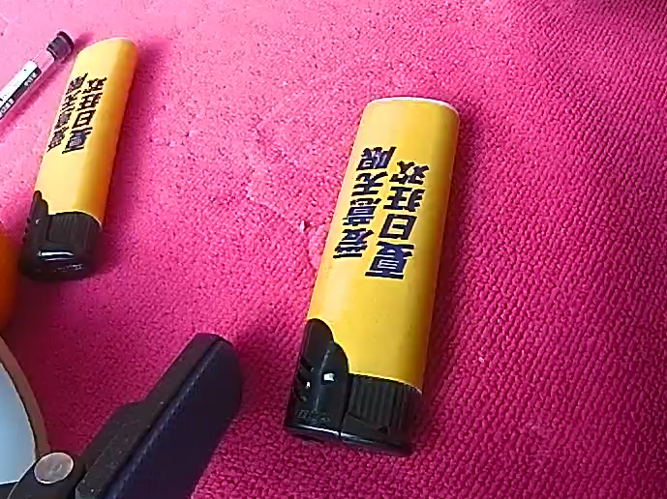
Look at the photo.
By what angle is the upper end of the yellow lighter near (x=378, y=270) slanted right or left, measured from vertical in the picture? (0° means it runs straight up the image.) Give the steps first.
Ends: upper (x=412, y=96); lower (x=349, y=444)
Result: 10 degrees right
